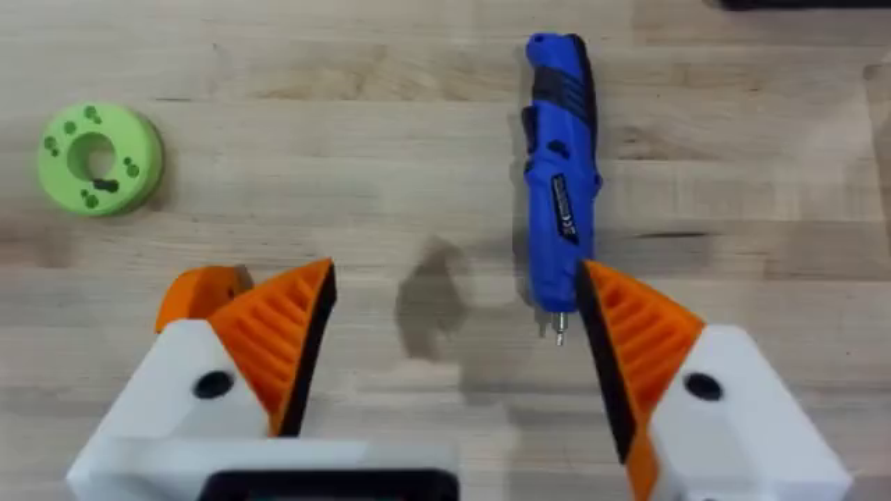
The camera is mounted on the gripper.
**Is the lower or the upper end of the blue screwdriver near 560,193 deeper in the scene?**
The upper end

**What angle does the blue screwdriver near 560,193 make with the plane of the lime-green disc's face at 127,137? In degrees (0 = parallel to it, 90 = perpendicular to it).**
2°

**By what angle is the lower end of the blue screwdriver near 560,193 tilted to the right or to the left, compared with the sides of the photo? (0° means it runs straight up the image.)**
3° to the left

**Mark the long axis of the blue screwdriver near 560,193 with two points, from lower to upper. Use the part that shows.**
554,344 and 568,32

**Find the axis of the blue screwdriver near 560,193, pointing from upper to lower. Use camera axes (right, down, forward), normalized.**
[-0.06, 0.99, -0.08]

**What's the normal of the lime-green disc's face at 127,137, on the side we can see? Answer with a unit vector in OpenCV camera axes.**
[-0.04, -0.05, -1.00]

